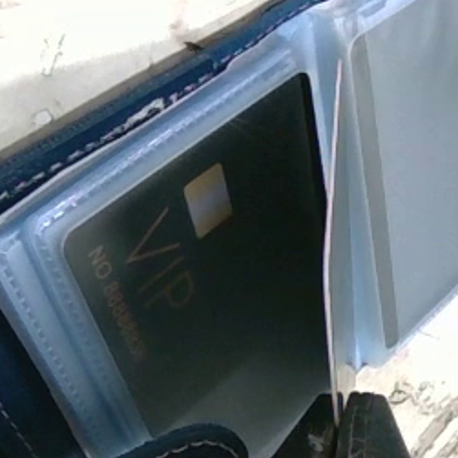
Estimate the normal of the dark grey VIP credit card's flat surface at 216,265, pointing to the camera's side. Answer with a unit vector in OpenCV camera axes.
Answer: [0.68, 0.34, -0.65]
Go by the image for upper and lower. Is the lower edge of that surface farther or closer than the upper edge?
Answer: Farther.
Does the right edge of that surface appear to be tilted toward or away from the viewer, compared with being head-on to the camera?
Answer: Away.
